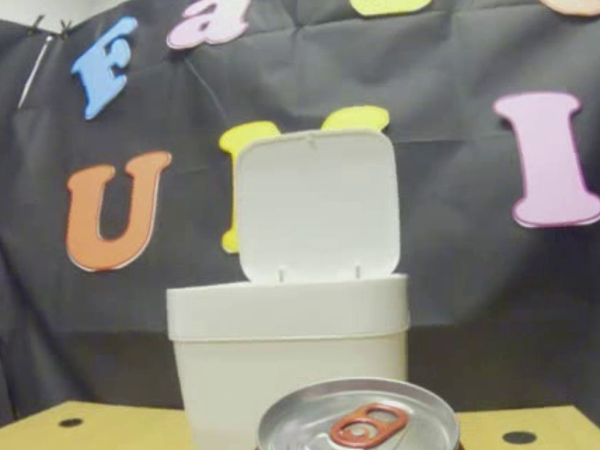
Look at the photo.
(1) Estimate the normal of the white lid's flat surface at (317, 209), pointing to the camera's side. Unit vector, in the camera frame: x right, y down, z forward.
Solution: [-0.24, -0.08, -0.97]
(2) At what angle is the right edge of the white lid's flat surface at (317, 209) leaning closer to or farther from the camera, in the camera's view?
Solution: closer by 12 degrees
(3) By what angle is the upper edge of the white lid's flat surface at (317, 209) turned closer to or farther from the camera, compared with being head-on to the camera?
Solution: farther by 7 degrees
